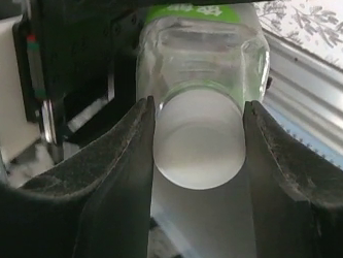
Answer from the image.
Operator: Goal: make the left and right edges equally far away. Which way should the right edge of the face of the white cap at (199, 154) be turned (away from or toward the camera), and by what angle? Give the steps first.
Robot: Normal (right, down, forward): (-0.06, 0.53, -0.85)
Result: 0 degrees
